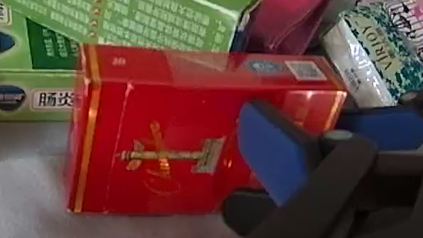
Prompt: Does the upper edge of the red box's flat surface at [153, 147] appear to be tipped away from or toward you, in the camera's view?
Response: Toward.

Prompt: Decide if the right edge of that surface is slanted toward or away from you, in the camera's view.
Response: Away.

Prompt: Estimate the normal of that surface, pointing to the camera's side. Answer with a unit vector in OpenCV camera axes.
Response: (0.25, 0.65, -0.72)

